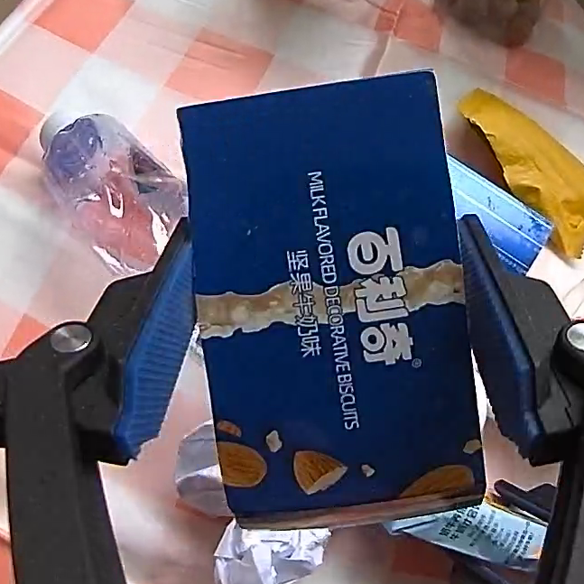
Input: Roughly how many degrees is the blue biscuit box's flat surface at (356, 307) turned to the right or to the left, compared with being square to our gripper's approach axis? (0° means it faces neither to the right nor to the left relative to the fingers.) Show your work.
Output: Normal (right, down, forward): (-0.08, 0.00, -1.00)
Fingers: (0.05, -0.58, 0.81)
Result: 2 degrees left
